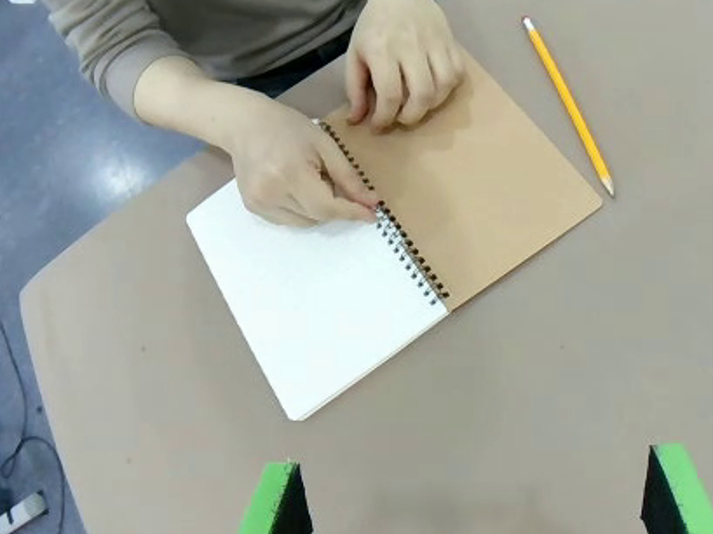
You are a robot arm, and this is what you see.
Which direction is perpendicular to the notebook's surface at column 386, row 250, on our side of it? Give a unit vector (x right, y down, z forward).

[-0.31, -0.32, -0.90]

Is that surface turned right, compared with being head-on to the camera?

No.

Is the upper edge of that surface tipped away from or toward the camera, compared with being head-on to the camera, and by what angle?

Away from the camera by 21 degrees.

